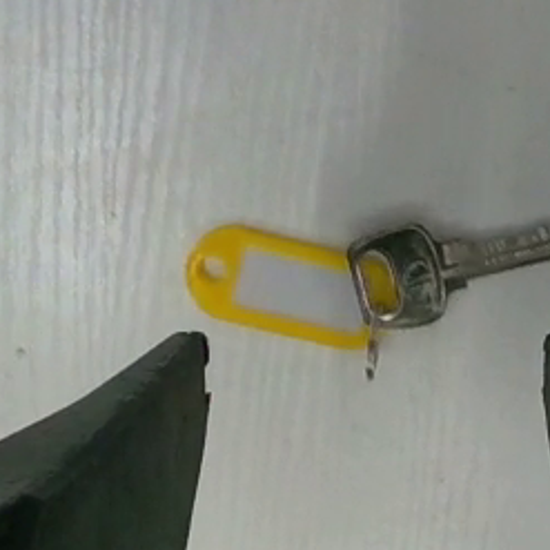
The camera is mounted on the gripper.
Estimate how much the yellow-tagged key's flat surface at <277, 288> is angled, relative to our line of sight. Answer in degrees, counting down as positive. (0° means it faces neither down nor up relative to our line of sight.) 22
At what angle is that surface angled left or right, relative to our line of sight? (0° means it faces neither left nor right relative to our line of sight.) Left by 8 degrees
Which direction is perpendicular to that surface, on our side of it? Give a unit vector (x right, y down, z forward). [-0.13, 0.36, -0.93]
